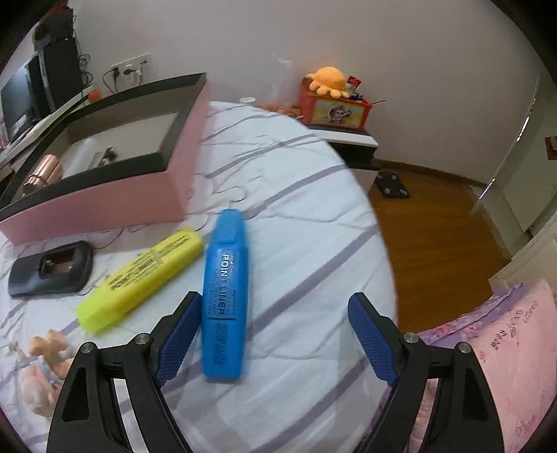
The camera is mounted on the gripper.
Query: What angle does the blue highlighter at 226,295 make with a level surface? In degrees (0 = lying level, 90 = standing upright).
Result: 3°
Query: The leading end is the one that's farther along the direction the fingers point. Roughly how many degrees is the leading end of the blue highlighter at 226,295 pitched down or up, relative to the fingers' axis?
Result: 44° up
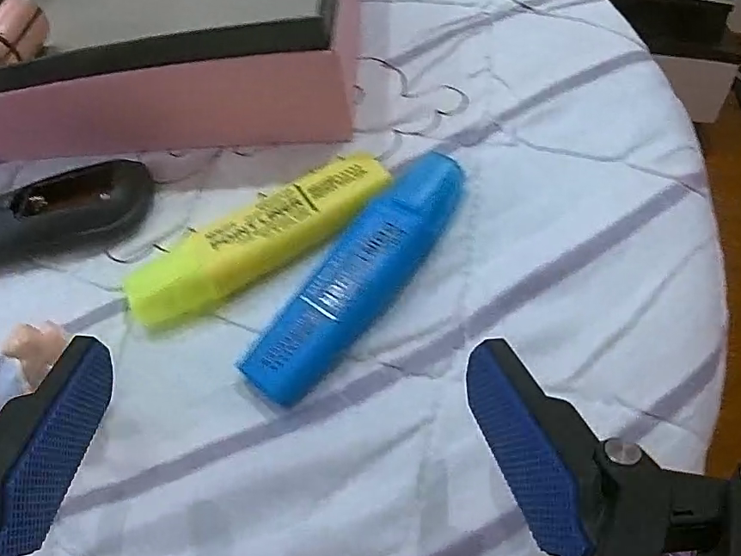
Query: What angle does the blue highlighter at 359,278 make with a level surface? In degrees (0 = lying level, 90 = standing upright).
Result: 2°
